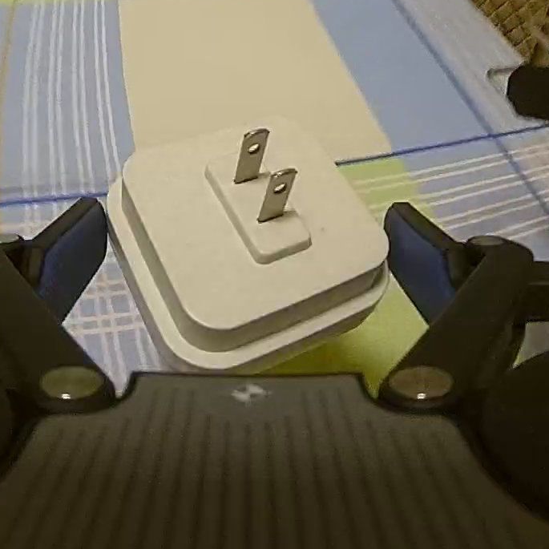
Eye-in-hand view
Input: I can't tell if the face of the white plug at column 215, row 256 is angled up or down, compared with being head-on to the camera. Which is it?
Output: up
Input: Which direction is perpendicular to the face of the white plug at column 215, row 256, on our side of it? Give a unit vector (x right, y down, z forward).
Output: [0.11, -0.45, -0.89]
